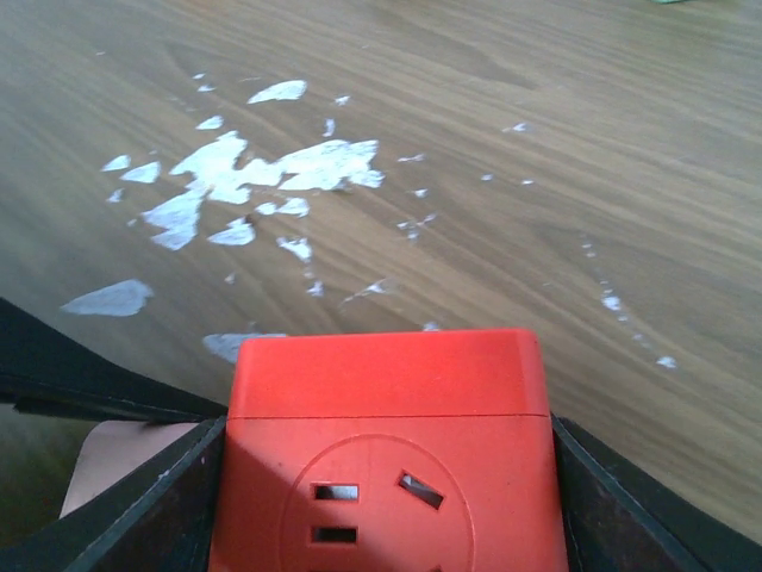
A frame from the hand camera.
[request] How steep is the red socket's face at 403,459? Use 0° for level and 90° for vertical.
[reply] 3 deg.
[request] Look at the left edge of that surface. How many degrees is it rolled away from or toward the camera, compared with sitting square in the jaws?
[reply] 8 deg away.
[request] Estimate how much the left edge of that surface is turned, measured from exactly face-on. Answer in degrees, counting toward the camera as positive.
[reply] -6
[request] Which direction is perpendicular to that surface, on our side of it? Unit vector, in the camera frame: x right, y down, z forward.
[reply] (-0.15, -0.42, -0.89)
